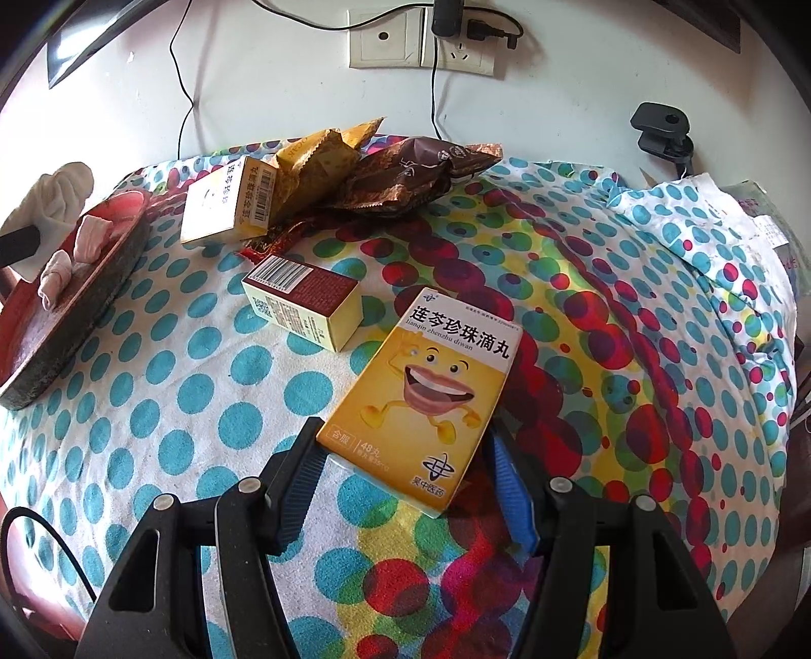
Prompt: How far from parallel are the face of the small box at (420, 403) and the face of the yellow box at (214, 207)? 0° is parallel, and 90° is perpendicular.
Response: 46°

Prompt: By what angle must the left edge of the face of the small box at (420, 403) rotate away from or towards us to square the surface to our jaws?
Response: Turn it 1° away from us

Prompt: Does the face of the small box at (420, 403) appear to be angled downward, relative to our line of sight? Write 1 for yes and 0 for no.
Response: 0

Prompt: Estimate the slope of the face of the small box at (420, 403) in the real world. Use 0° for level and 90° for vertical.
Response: 2°

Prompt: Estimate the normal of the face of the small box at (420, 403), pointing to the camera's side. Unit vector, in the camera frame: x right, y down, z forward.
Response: [0.02, -0.61, -0.80]

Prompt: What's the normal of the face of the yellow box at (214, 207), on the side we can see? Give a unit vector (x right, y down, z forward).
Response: [-0.40, 0.04, -0.91]

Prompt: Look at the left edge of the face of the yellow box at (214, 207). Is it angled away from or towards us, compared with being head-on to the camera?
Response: Away

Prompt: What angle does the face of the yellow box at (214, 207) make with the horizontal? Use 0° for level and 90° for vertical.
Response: 48°

